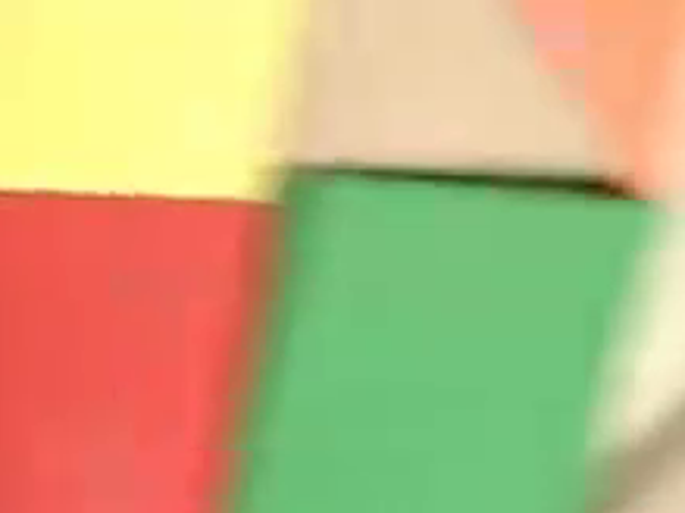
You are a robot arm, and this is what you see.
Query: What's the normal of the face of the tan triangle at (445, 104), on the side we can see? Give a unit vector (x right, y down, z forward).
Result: [0.41, -0.01, -0.91]
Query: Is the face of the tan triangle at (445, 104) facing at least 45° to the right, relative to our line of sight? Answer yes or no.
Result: no
